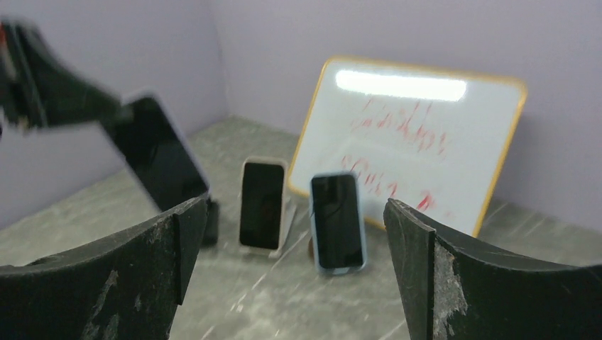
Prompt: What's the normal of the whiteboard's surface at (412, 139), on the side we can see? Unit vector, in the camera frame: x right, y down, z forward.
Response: [-0.51, -0.11, -0.86]

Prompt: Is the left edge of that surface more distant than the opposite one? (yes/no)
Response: Yes.

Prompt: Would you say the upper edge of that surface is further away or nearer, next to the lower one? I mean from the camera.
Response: Further away.

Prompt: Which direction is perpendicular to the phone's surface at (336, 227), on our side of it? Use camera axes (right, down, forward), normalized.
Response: [-0.05, 0.01, -1.00]

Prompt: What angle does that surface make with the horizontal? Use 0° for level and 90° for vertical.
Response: 55 deg.

